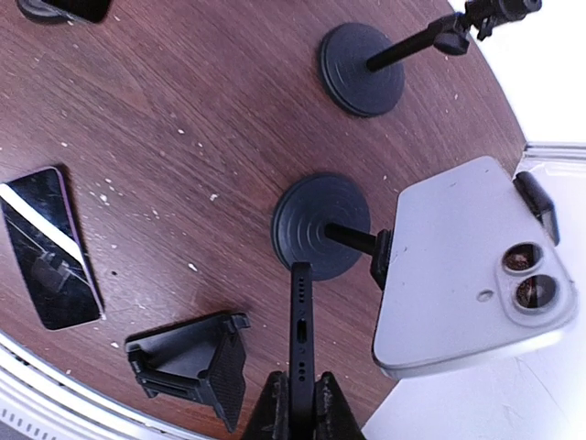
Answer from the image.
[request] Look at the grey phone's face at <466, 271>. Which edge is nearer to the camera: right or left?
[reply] Right.
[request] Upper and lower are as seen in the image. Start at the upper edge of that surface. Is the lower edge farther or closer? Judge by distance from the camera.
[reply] Closer.
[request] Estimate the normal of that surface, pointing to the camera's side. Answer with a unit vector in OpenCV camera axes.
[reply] [-0.53, -0.80, -0.27]
